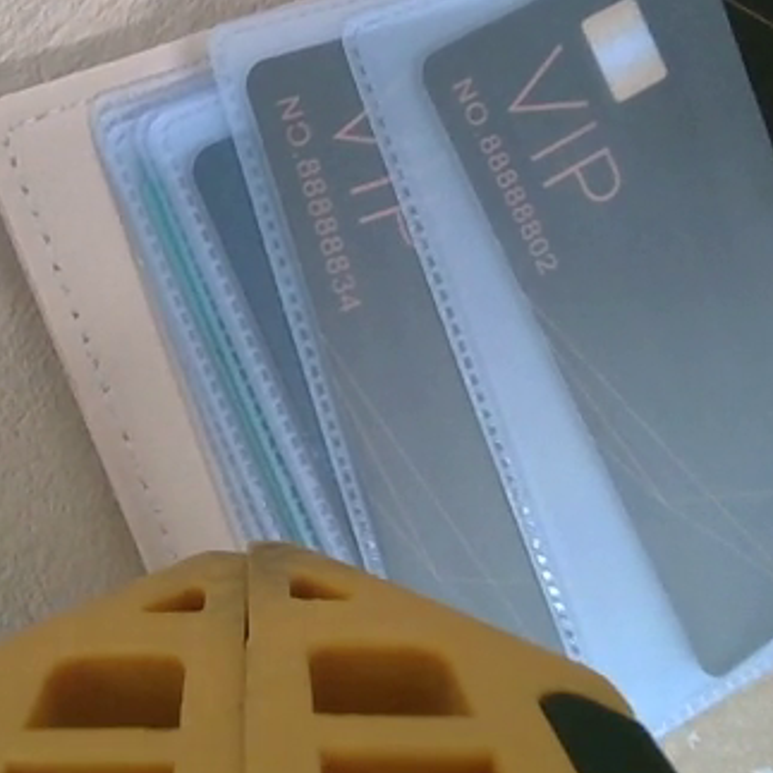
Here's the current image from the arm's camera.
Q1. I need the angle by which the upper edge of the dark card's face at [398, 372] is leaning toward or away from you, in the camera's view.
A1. toward by 8 degrees

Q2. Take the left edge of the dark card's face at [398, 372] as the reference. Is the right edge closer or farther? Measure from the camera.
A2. farther

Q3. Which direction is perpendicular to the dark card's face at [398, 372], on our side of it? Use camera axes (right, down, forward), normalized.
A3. [0.32, 0.14, -0.94]

